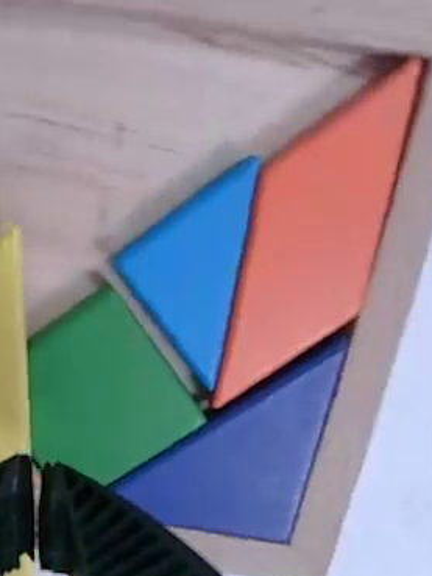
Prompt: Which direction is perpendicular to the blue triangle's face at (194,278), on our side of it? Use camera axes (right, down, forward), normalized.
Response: (0.20, 0.14, -0.97)

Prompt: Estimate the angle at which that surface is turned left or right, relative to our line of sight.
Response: right by 10°

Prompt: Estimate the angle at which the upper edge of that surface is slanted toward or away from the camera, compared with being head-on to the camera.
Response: toward by 7°

